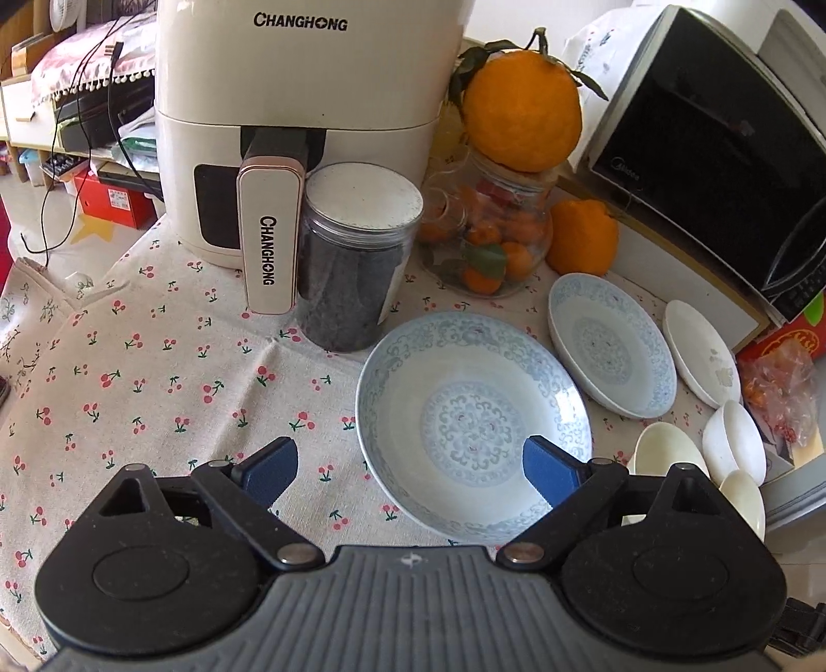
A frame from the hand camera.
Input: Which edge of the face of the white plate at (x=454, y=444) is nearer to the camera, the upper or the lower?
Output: The lower edge.
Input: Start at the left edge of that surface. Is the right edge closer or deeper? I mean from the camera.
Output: Deeper.
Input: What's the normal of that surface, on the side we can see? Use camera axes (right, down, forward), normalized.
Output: x=0.28, y=-0.60, z=-0.75
